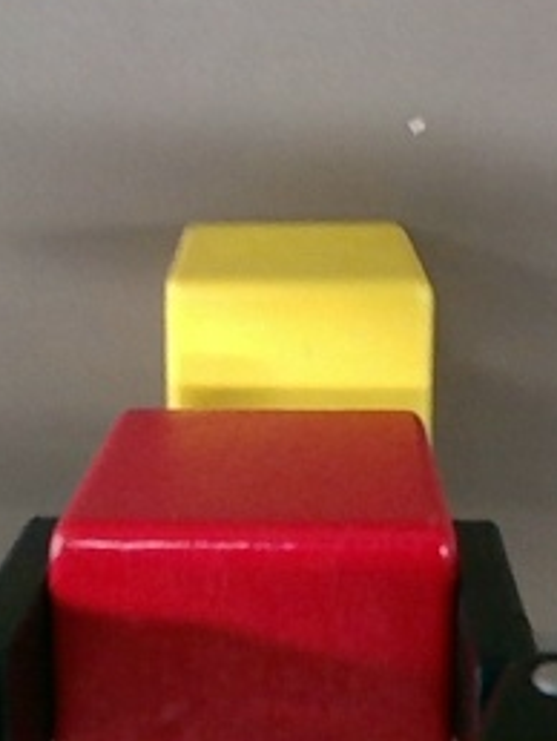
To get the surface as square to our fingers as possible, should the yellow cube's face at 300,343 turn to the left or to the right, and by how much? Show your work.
Normal (right, down, forward): (0.00, 0.24, -0.97)
Fingers: (0.05, -0.27, 0.96)
Result: turn it 3 degrees to the left
